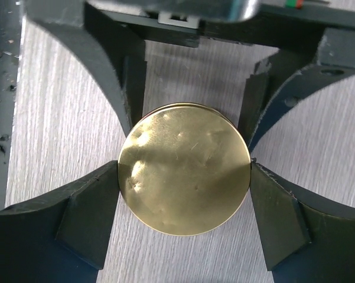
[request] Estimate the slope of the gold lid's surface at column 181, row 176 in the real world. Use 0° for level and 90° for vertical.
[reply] 1 degree
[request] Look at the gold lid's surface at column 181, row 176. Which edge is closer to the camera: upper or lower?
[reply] upper
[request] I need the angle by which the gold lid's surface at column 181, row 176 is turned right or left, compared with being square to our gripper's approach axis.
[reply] right by 1 degree
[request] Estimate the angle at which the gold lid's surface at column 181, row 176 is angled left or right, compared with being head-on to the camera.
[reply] left by 1 degree
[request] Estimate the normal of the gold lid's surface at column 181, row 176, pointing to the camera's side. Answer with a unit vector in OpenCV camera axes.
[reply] x=-0.04, y=0.13, z=-0.99
